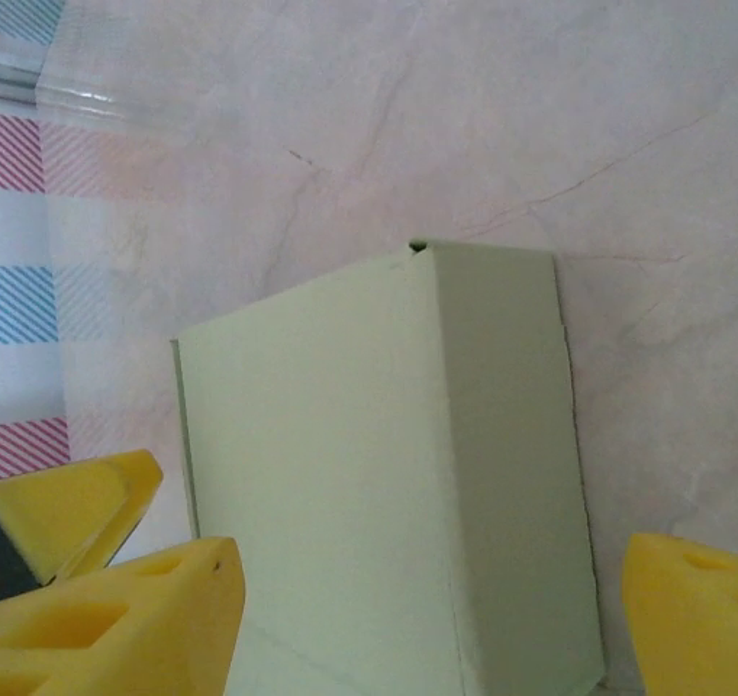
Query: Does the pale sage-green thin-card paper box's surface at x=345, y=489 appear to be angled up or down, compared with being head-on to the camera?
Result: Down
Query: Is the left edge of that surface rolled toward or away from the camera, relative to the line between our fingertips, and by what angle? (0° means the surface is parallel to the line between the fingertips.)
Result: Away from the camera by 48°
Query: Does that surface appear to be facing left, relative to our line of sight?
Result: Yep
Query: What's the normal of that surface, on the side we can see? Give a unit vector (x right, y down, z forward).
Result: [-0.80, 0.08, -0.59]
